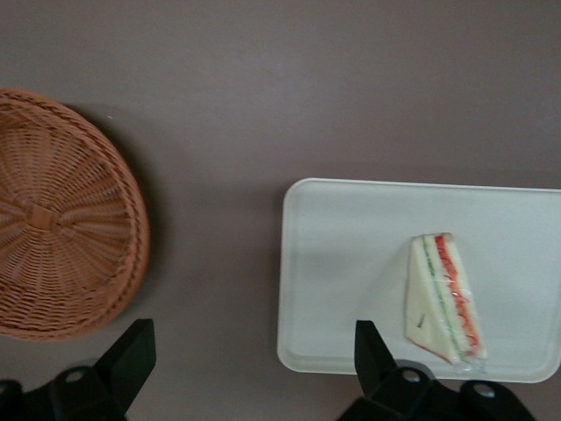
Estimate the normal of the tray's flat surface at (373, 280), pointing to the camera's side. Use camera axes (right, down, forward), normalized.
x=-0.04, y=0.21, z=-0.98
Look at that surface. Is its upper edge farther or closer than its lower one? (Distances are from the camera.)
closer
